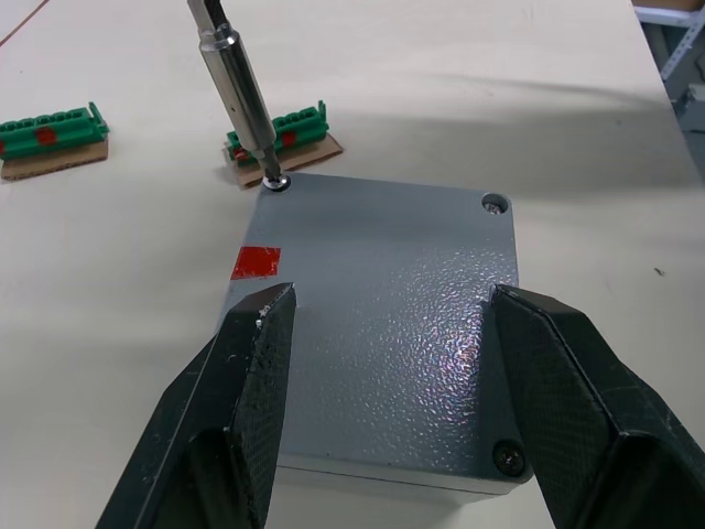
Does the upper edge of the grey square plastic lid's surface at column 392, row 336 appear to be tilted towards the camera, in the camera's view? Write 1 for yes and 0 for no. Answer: 0
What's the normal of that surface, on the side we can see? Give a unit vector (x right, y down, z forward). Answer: (-0.05, -0.57, -0.82)
